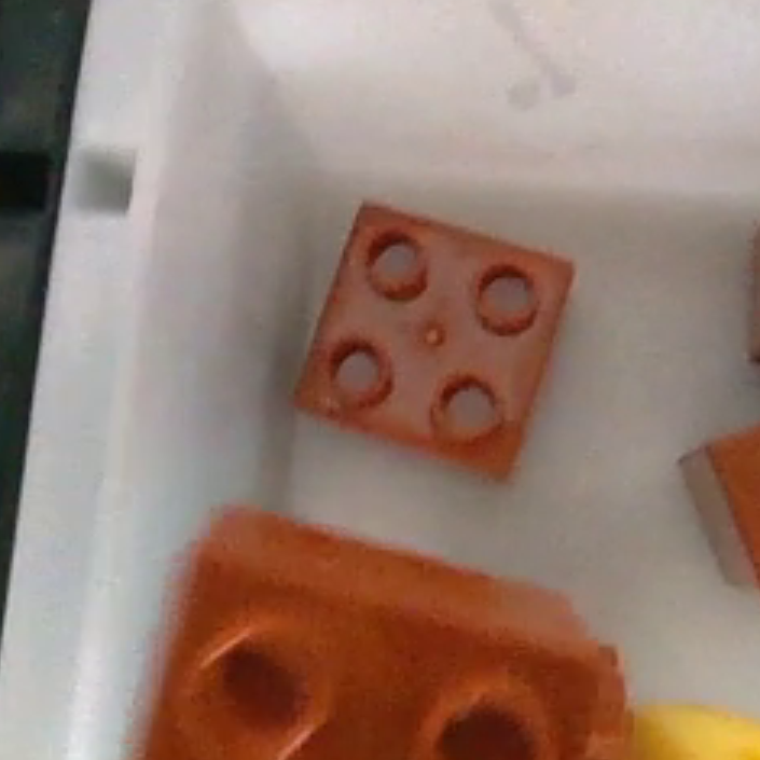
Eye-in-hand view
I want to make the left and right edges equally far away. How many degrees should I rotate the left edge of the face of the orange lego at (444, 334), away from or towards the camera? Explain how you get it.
Normal (right, down, forward): [-0.06, -0.13, -0.99]
Result: 0 degrees

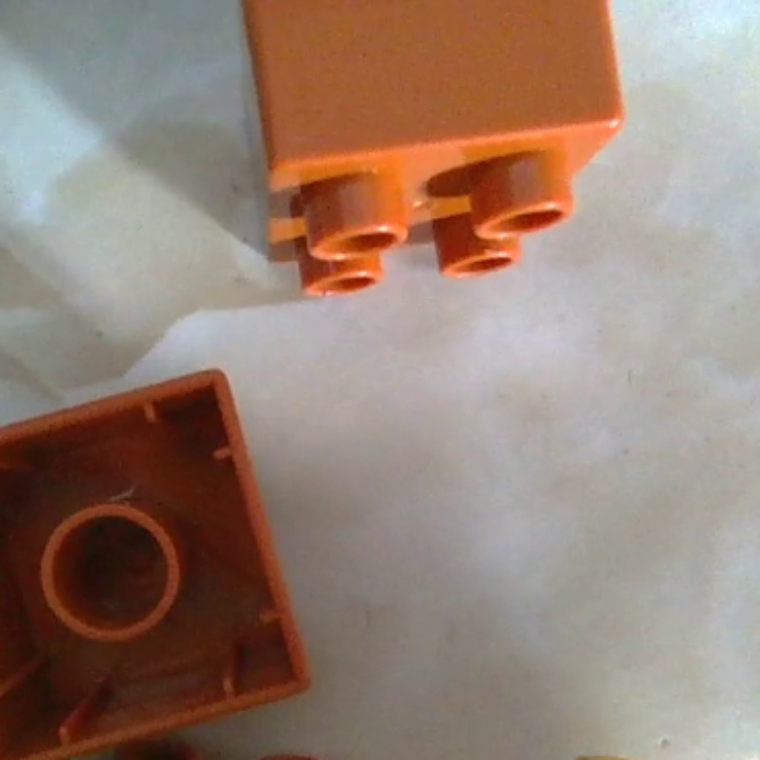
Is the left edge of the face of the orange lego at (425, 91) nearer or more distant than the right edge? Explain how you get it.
Normal (right, down, forward): [0.12, -0.10, -0.99]
Result: Nearer

